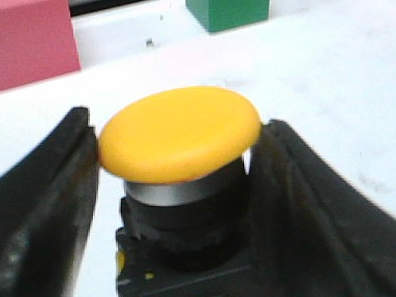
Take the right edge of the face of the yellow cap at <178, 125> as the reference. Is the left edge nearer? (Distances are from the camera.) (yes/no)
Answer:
No.
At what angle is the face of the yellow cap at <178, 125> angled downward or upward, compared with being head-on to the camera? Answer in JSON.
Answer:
{"direction": "up", "degrees": 60}
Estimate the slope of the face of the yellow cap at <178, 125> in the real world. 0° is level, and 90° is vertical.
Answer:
14°.
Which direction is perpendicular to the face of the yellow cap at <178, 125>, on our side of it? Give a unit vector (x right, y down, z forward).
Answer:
x=-0.13, y=-0.83, z=-0.54
